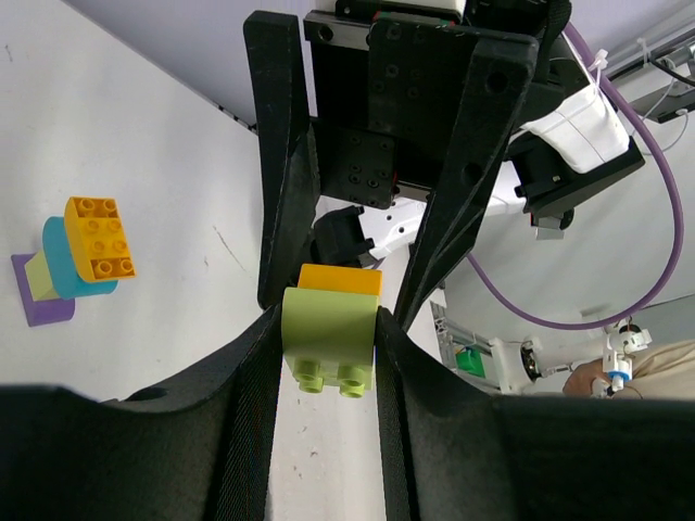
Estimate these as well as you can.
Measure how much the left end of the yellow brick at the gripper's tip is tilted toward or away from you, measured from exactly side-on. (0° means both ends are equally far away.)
away from me by 8 degrees
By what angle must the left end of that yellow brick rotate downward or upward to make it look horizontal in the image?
turn it downward by 6 degrees
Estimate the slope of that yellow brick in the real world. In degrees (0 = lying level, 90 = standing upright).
52 degrees
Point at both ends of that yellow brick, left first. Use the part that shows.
299,275 and 381,284
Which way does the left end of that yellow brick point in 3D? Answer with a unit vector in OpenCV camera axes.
x=-0.99, y=-0.11, z=0.12
